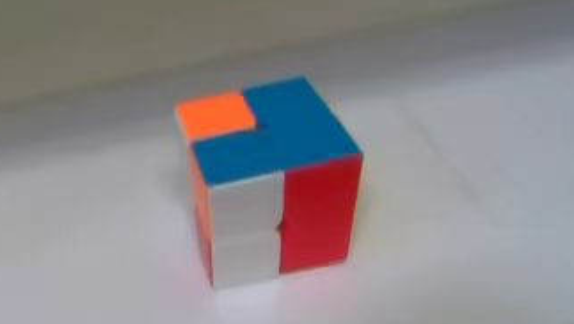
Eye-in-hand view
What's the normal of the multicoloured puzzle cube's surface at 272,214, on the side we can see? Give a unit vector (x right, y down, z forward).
(0.33, 0.60, -0.73)

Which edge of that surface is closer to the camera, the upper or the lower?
Upper

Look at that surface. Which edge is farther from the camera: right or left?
Right

